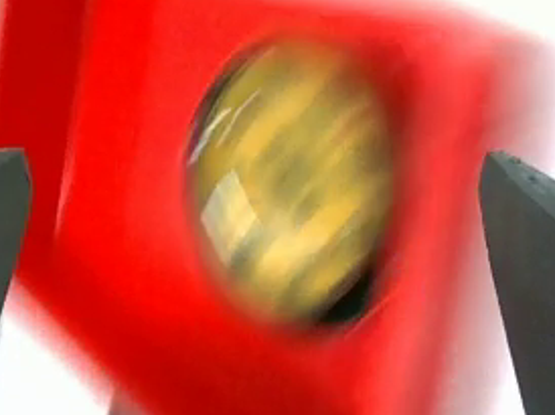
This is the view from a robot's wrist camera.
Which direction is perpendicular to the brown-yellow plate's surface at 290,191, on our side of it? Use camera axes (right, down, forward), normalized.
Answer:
[-0.70, 0.09, -0.71]
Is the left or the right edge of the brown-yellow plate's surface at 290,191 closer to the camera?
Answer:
right
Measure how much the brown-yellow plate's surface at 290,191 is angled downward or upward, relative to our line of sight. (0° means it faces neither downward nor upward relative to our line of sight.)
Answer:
6 degrees down
